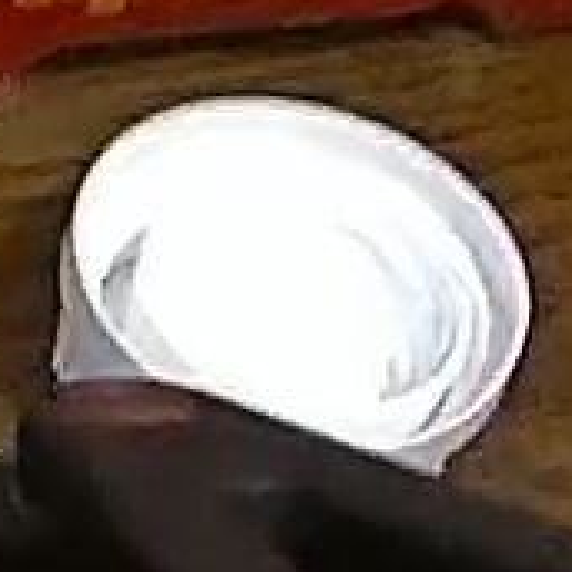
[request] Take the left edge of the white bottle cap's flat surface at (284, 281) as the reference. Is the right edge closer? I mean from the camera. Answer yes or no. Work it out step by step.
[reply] Normal (right, down, forward): x=0.31, y=-0.62, z=-0.72
Result: No
